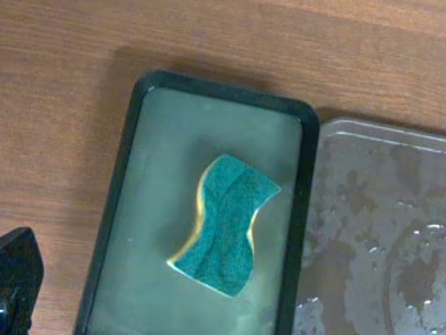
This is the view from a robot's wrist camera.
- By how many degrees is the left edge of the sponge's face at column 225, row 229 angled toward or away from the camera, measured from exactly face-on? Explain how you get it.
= Normal (right, down, forward): (0.14, -0.10, -0.99)
Result: toward by 8°
